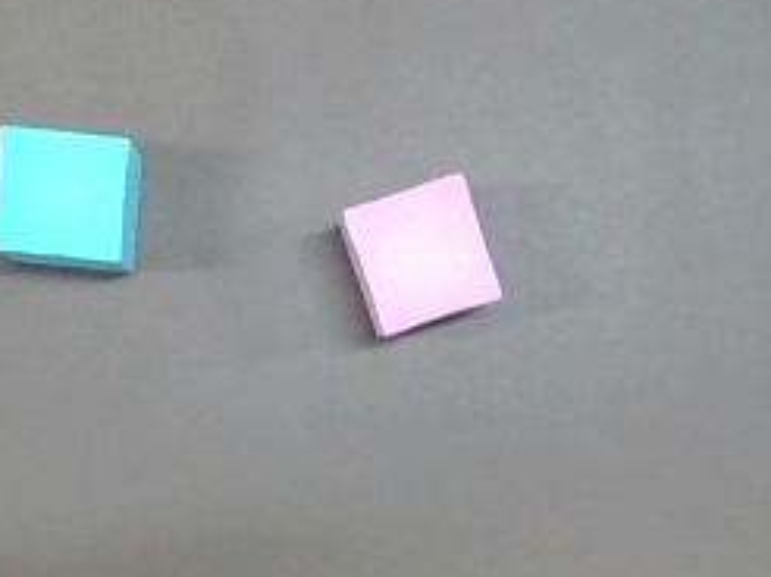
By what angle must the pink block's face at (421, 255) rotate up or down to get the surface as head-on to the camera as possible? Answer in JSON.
{"turn": "down", "degrees": 6}
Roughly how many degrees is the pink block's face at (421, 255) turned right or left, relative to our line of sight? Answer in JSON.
{"direction": "right", "degrees": 4}
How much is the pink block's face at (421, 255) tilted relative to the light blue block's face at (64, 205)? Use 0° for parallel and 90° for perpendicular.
1°
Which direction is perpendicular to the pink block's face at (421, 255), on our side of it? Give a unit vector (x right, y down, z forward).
[0.05, -0.07, -1.00]
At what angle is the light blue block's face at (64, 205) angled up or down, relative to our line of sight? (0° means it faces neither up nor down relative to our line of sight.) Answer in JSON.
{"direction": "up", "degrees": 8}
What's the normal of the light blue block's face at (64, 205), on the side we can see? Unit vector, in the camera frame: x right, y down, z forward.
[0.06, -0.07, -1.00]
